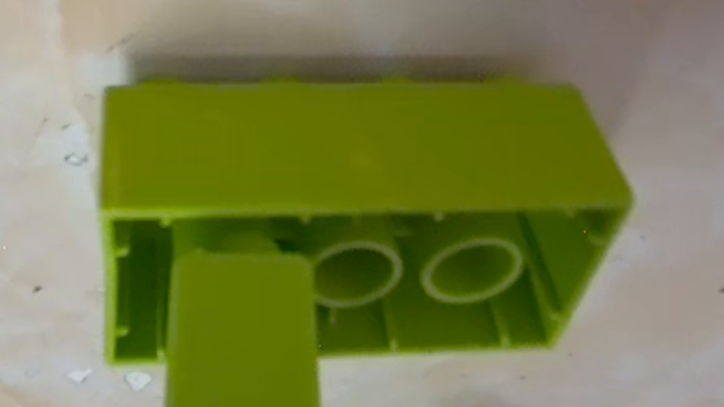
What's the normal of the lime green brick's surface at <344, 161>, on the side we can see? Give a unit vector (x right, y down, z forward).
x=0.17, y=-0.62, z=-0.77
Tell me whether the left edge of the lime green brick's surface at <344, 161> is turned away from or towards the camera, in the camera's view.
towards the camera
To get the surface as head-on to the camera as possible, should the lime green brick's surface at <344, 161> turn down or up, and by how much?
turn it down by 41 deg
